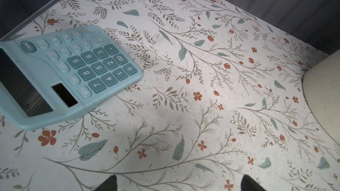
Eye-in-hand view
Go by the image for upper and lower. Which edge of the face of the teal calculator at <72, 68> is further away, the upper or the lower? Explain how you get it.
Normal (right, down, forward): [0.27, -0.54, -0.80]
Result: The upper edge.
